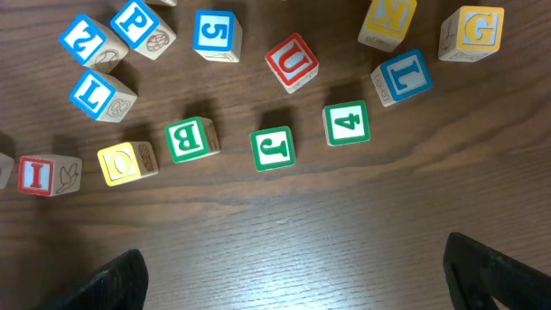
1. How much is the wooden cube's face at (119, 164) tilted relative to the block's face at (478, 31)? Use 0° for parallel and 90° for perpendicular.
4 degrees
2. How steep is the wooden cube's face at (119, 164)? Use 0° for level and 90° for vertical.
1 degree
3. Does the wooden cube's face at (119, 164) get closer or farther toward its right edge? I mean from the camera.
closer
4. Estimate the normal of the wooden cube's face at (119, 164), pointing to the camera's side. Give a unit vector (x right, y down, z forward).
[-0.11, 0.06, -0.99]
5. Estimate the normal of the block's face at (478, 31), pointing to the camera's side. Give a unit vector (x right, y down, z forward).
[-0.07, 0.01, -1.00]
